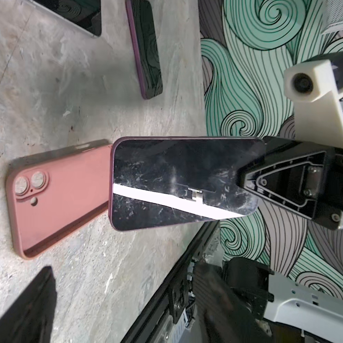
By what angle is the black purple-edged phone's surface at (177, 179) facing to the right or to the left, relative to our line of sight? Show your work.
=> Normal (right, down, forward): [0.50, 0.25, -0.83]
Result: Right by 33°
